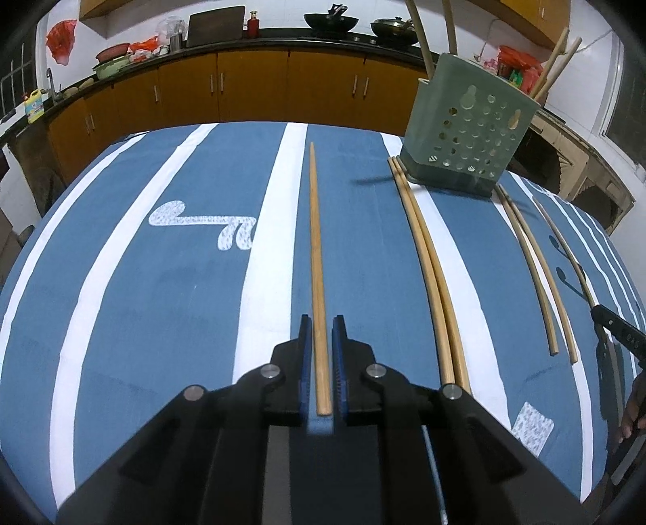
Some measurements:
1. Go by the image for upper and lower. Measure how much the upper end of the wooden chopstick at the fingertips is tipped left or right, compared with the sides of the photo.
2° left.
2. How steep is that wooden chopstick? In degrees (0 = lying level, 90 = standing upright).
2°.
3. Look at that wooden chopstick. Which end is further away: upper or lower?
Upper.
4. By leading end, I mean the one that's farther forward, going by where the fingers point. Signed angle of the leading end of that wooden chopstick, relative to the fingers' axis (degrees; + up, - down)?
35
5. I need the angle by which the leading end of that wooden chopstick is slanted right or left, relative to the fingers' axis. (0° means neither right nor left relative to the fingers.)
3° left.
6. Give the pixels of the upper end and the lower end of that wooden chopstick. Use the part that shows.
(312,142) and (324,415)
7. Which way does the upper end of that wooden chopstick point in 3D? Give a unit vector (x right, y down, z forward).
x=-0.05, y=-0.77, z=0.64
